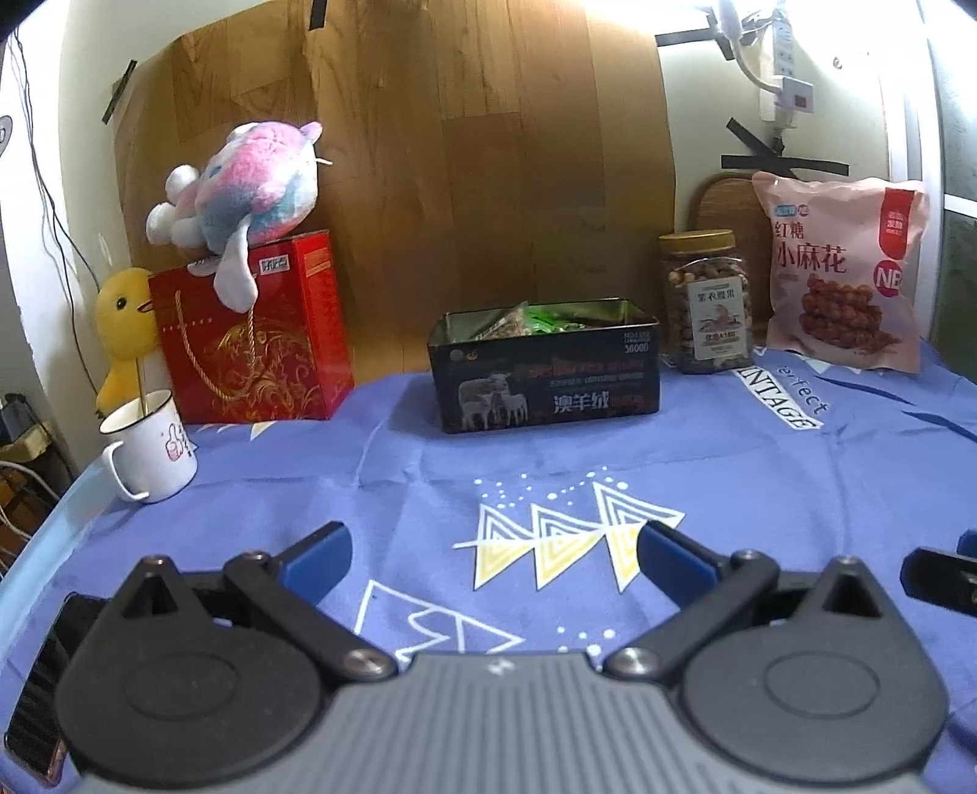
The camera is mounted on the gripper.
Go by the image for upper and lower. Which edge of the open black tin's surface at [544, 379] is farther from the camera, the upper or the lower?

lower

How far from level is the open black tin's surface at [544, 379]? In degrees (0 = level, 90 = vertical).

84°

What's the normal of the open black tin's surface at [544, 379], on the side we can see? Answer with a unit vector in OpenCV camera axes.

[-0.01, 0.38, -0.92]

